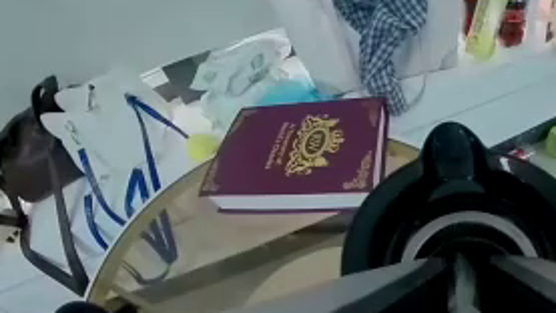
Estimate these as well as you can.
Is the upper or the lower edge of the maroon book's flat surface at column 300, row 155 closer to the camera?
lower
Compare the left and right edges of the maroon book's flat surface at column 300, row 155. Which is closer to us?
right
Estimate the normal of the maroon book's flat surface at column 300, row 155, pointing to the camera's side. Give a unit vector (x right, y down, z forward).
x=-0.41, y=-0.62, z=-0.67
